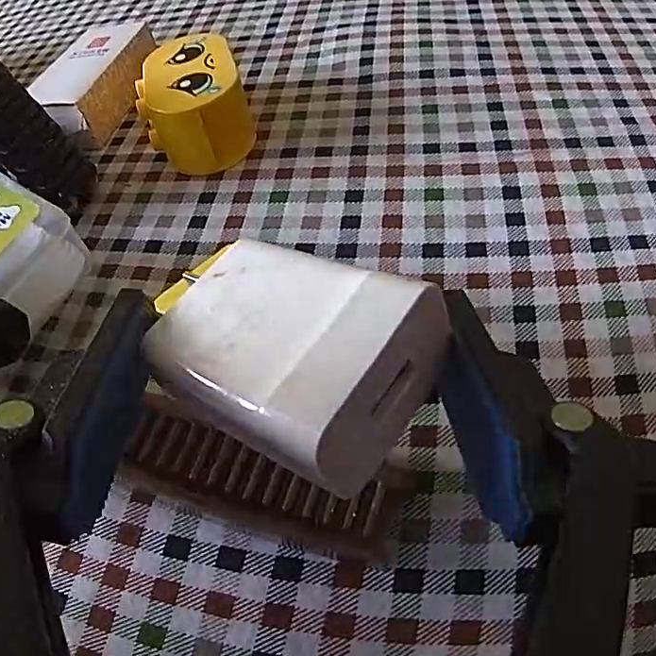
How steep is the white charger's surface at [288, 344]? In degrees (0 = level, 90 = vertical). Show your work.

Normal (right, down, forward): [-0.33, -0.61, -0.72]
Up: [-0.14, -0.54, -0.83]
Result: 13°

